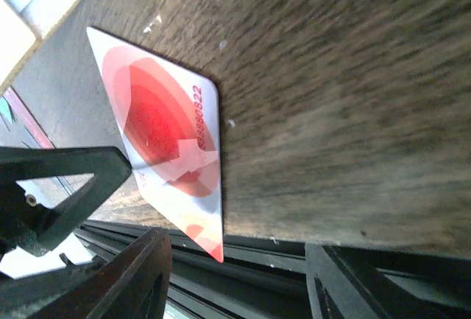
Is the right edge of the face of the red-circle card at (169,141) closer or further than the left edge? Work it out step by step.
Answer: Normal (right, down, forward): (-0.63, 0.55, -0.56)
Result: Closer.
